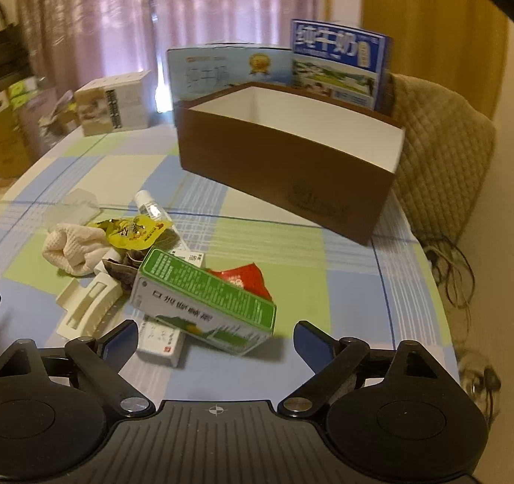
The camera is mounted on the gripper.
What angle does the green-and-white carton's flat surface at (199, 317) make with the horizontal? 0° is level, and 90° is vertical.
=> 84°
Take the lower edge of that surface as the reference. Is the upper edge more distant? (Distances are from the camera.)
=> No
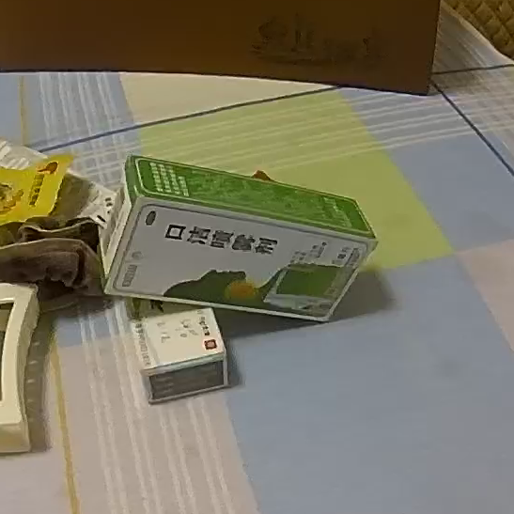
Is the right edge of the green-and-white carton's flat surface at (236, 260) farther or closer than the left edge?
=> Farther
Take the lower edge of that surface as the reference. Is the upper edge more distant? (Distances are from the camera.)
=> No
